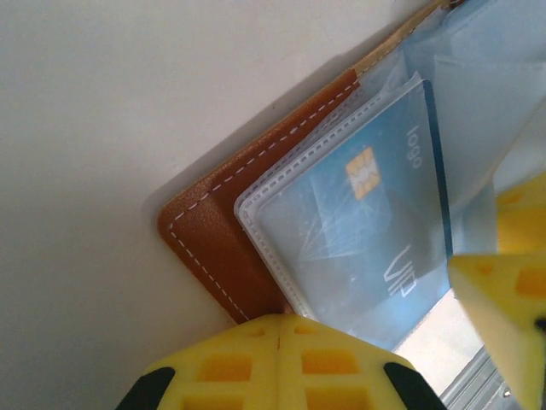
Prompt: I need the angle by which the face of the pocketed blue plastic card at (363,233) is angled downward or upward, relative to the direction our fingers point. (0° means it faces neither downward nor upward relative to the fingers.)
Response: 4 degrees up

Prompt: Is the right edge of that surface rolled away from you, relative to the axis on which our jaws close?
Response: yes

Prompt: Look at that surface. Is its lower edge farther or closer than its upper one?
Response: farther

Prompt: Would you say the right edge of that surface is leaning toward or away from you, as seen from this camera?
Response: away

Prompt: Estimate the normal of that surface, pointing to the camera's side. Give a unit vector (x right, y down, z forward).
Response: (0.53, 0.31, -0.79)

